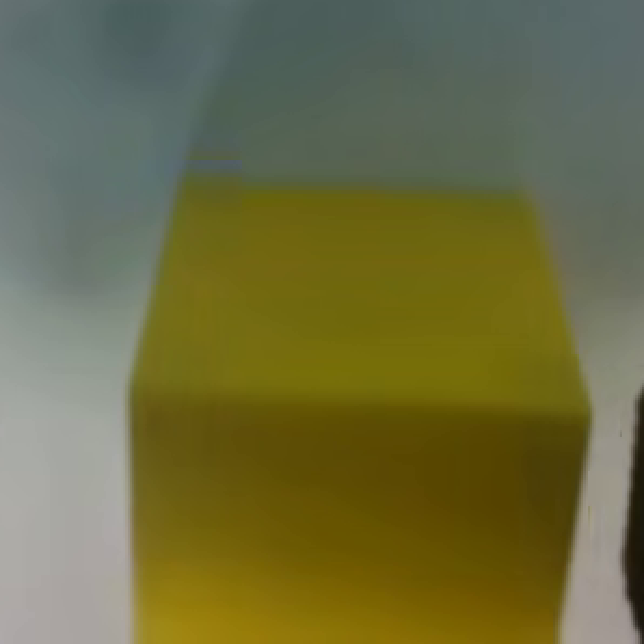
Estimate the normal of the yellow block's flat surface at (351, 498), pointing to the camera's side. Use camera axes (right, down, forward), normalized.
x=0.03, y=0.52, z=-0.85
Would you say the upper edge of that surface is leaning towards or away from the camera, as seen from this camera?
towards
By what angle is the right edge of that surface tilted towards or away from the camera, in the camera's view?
3° away
